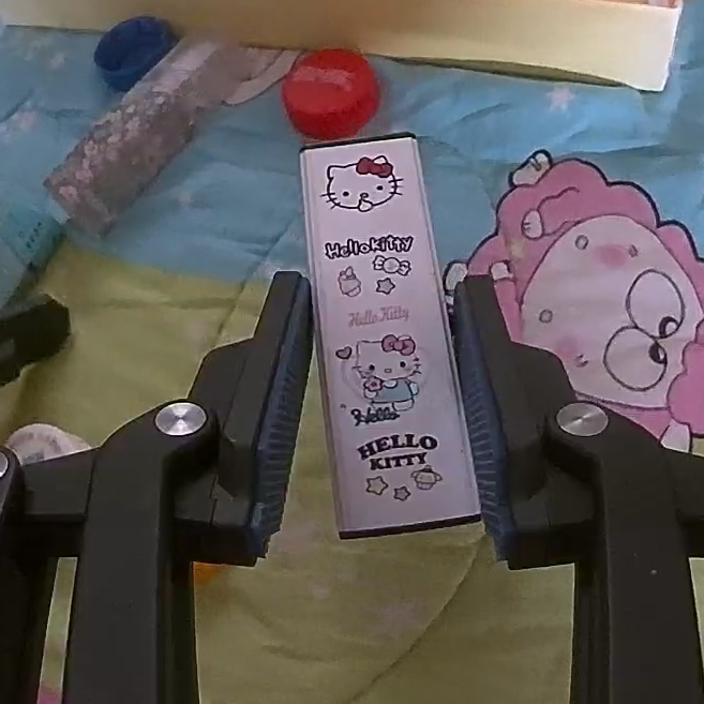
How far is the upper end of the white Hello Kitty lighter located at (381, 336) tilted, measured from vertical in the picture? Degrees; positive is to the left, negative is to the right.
7
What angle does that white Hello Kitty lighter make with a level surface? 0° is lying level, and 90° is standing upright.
8°
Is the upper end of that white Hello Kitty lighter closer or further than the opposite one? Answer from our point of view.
further
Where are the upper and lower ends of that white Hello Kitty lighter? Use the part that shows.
(357, 140) and (407, 530)
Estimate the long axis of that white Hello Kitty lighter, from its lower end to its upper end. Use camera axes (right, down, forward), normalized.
x=-0.10, y=-0.96, z=0.26
